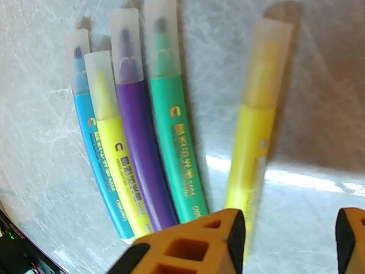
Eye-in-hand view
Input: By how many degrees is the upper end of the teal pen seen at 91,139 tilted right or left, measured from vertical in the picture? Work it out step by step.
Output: Ends: upper 72,30; lower 130,243
Result: left by 15°
